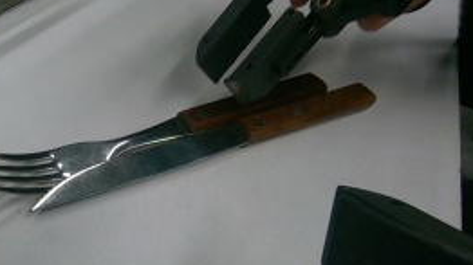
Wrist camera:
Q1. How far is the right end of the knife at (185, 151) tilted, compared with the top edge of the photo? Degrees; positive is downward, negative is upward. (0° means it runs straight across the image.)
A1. -18

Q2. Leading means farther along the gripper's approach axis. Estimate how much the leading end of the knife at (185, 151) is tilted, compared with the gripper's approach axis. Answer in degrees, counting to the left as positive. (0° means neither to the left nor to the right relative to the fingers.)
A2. -67

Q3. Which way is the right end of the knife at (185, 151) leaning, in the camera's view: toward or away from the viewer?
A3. away

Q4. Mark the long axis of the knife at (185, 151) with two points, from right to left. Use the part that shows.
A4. (373, 91) and (28, 201)

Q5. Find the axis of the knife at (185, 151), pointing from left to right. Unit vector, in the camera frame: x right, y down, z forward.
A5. (0.75, -0.24, 0.61)

